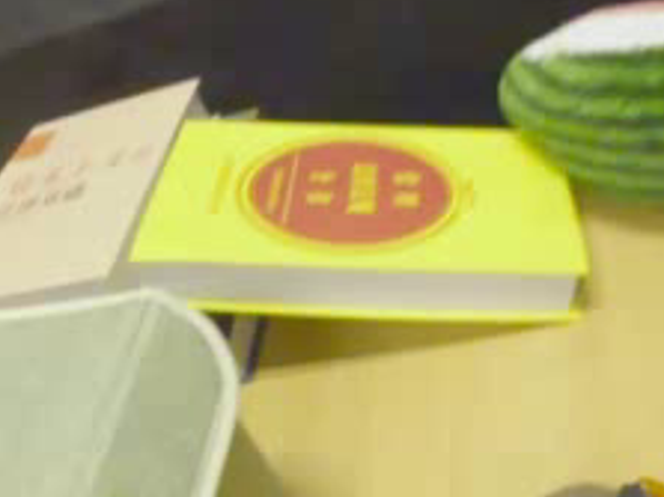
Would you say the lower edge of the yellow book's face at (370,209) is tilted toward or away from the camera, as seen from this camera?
toward the camera
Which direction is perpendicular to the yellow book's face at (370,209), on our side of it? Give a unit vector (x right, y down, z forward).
x=0.00, y=-0.81, z=-0.59
